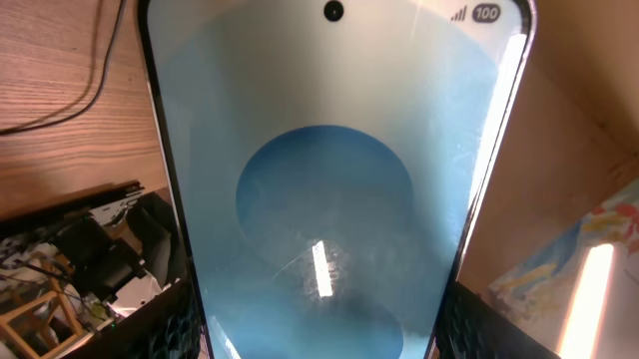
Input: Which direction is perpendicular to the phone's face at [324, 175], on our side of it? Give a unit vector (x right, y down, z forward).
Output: (-0.03, 0.44, -0.90)
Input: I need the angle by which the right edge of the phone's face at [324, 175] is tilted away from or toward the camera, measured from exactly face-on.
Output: toward by 1 degree
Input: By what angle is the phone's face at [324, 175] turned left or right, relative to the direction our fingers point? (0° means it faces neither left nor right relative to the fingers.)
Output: left by 1 degree
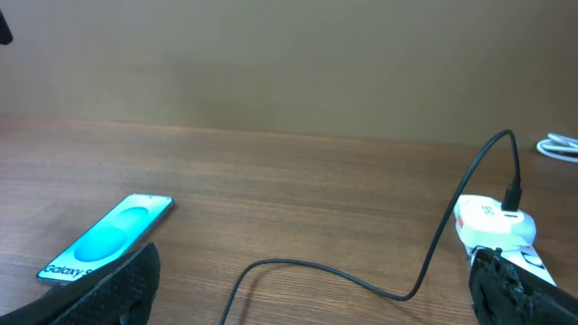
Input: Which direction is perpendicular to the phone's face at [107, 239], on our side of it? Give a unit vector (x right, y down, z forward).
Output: (-0.05, -0.88, -0.47)
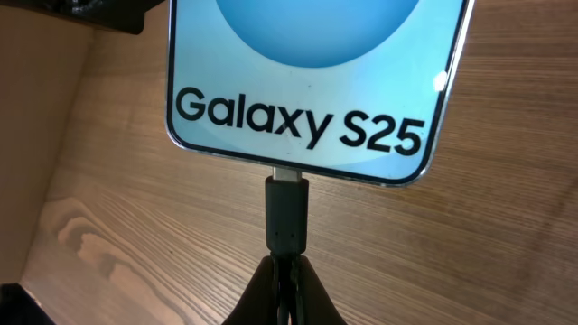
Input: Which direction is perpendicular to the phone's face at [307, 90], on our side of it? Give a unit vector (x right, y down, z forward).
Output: (-0.19, 0.17, -0.97)
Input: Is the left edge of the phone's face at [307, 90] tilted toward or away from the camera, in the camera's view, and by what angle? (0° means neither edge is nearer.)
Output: away by 7 degrees
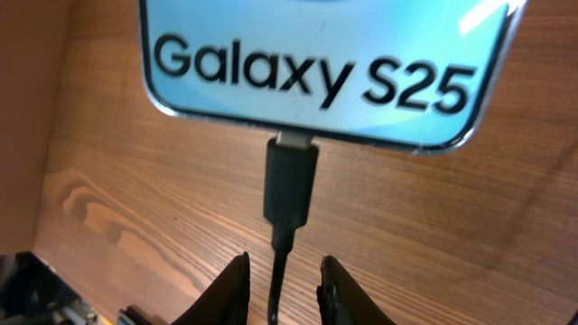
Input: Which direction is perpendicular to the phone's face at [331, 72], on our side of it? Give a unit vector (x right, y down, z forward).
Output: (-0.20, 0.35, -0.92)
